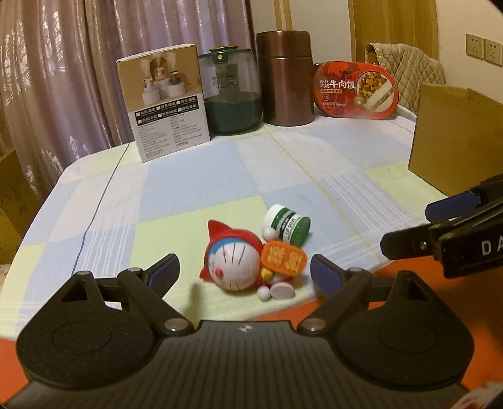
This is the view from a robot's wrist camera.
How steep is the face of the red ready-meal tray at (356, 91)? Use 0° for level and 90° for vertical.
74 degrees
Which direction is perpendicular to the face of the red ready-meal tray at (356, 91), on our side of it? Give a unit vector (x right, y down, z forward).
x=-0.17, y=0.39, z=-0.91
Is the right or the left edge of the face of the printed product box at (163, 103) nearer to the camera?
left
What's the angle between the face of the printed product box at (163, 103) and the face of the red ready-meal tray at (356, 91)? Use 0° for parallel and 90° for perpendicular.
39 degrees
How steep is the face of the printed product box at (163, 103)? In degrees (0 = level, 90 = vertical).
89 degrees
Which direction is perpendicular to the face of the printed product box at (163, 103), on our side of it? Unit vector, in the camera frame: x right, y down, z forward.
x=0.47, y=0.50, z=-0.73
